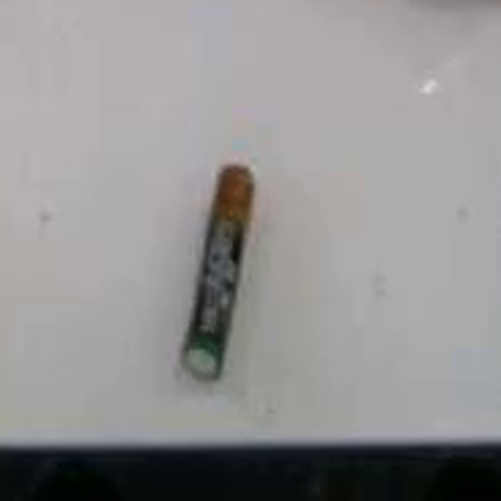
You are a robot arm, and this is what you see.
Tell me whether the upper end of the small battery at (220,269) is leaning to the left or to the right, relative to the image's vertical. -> to the right
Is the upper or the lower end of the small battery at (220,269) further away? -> the upper end
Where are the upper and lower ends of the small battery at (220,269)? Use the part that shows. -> (239,164) and (200,378)
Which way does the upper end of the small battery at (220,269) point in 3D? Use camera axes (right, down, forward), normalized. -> [0.20, -0.81, 0.55]
